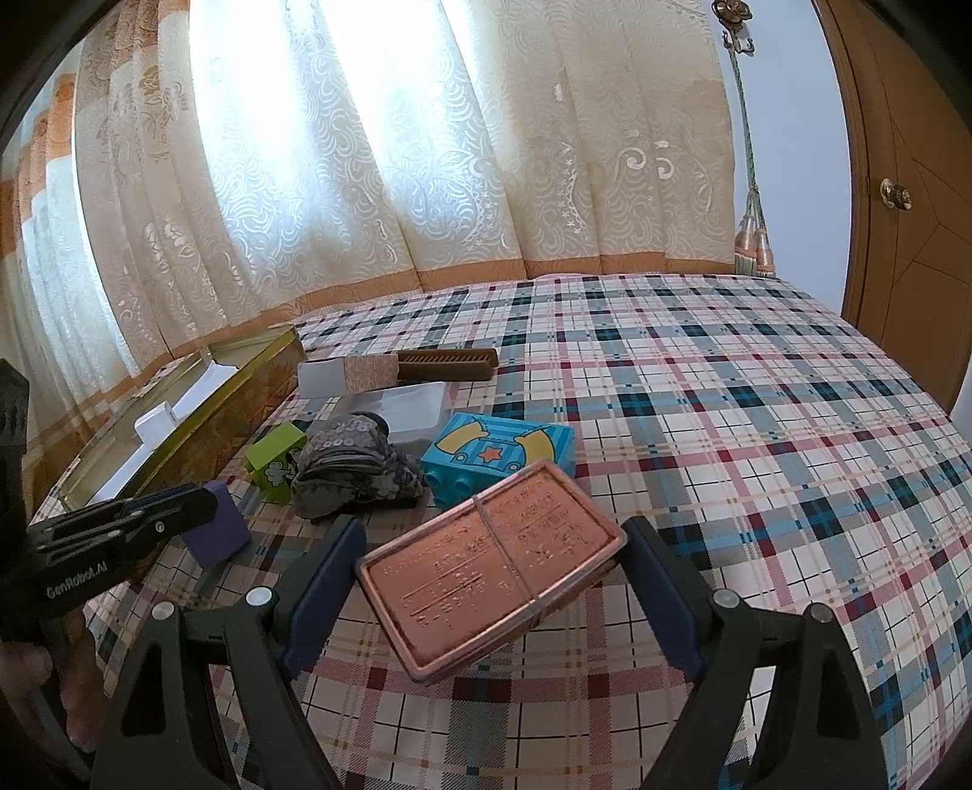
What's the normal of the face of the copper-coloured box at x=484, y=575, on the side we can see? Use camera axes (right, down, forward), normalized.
[-0.05, -0.77, -0.64]
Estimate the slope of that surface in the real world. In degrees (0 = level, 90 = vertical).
10 degrees
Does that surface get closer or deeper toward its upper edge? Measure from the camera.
Deeper
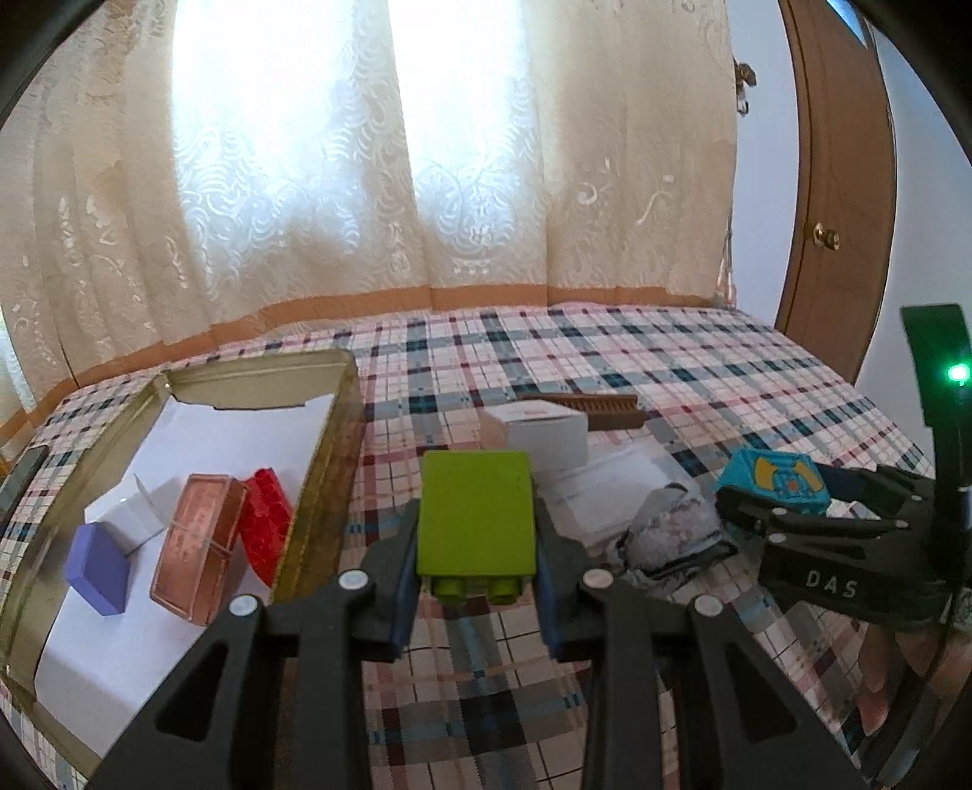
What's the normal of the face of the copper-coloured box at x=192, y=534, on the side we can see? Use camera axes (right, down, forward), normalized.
[-0.16, -0.65, -0.74]
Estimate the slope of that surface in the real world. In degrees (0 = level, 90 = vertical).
18 degrees
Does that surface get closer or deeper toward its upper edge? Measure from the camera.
Deeper
